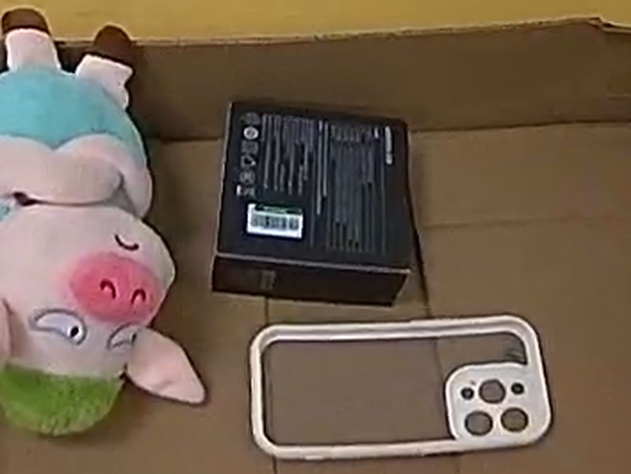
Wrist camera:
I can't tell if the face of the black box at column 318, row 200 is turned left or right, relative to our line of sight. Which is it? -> right
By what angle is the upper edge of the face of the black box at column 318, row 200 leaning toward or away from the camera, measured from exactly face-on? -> away by 31 degrees
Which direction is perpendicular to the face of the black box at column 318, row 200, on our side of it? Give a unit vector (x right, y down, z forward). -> (0.12, -0.49, -0.86)
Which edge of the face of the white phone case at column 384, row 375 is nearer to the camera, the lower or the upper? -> lower
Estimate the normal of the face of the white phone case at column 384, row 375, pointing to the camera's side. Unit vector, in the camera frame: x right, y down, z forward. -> (0.06, -0.52, -0.85)
